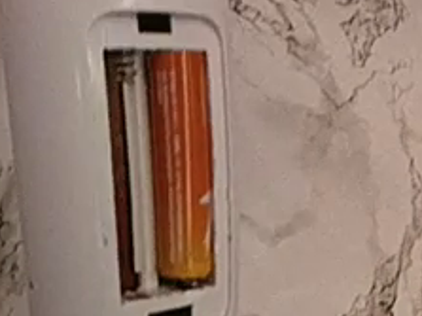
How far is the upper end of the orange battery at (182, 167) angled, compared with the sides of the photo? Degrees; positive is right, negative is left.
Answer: -3
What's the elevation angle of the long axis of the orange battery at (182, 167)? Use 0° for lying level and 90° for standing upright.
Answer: 34°.
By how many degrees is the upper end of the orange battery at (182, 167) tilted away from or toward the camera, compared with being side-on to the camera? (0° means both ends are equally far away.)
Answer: 4° toward.
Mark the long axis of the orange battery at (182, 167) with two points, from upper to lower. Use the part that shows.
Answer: (174, 51) and (185, 282)
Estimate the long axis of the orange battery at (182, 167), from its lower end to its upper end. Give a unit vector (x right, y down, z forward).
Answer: (-0.02, -1.00, -0.05)
